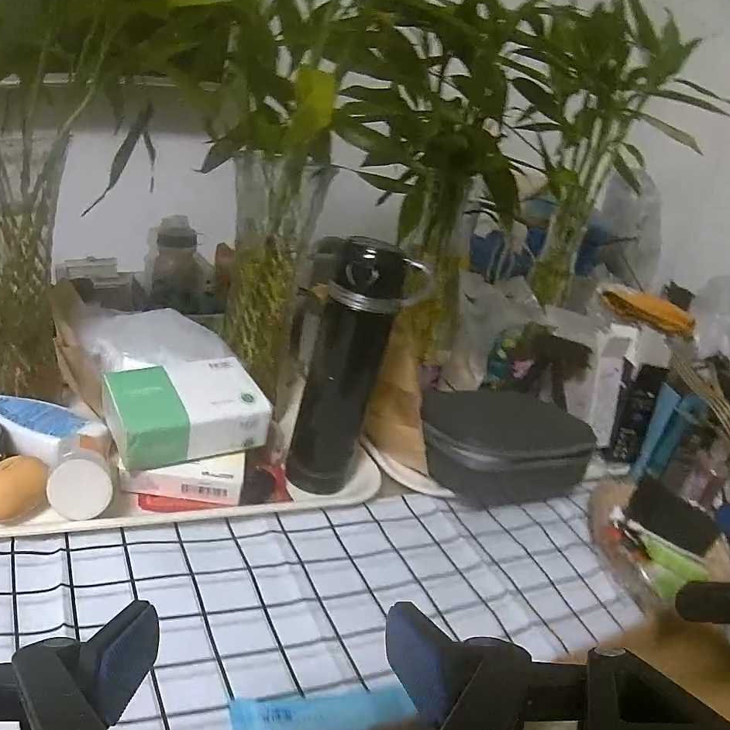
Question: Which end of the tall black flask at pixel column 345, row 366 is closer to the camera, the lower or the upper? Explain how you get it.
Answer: Ends: lower column 305, row 491; upper column 384, row 242
Axis, upper to lower (right, down, forward): (-0.30, 0.89, 0.35)
Result: upper

